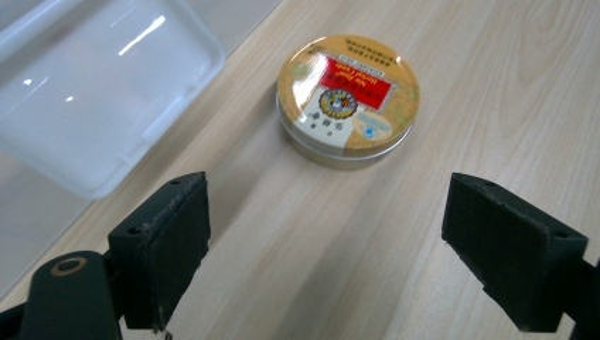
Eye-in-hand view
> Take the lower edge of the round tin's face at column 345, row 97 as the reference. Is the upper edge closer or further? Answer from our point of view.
further
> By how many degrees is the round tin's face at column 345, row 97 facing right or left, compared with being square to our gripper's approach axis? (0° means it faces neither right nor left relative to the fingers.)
2 degrees right
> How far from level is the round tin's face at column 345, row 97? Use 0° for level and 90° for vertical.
0 degrees
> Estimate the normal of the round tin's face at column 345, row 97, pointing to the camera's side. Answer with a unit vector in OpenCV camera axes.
[0.03, -0.40, -0.91]
